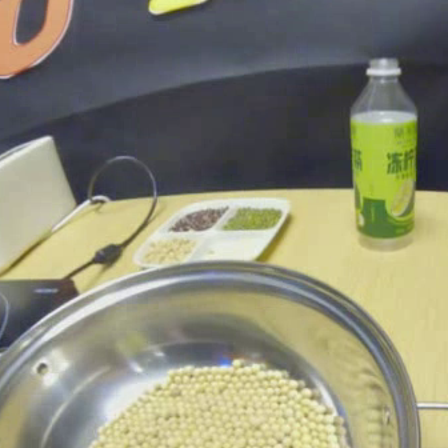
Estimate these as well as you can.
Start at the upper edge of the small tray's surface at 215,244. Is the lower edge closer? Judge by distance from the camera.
Yes
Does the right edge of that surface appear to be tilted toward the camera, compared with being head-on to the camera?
Yes
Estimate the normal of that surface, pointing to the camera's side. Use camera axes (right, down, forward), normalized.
(-0.22, -0.86, -0.46)
